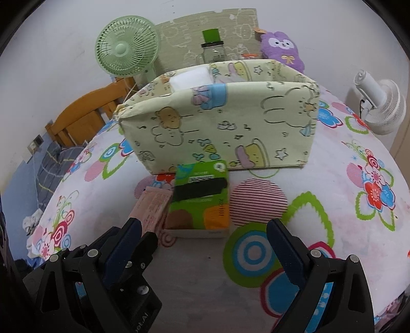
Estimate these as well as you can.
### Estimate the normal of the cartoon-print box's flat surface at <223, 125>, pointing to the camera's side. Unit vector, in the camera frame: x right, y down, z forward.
x=-0.09, y=0.73, z=-0.67

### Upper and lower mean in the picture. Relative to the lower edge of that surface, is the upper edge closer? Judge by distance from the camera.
Yes.

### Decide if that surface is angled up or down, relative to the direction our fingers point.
Down.

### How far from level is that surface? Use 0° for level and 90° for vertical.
88 deg.

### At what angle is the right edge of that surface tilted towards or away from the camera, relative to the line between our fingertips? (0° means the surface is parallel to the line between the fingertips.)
6 deg towards.

